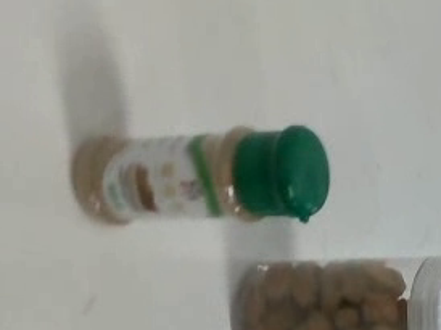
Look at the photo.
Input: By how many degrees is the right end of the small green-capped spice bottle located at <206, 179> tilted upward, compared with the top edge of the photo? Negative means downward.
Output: 1
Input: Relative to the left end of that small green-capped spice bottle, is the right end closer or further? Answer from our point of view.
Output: Closer
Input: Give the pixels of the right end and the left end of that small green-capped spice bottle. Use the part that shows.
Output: <329, 176> and <73, 182>
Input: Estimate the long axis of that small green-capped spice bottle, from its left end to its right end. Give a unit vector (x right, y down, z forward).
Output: x=0.83, y=-0.05, z=-0.55
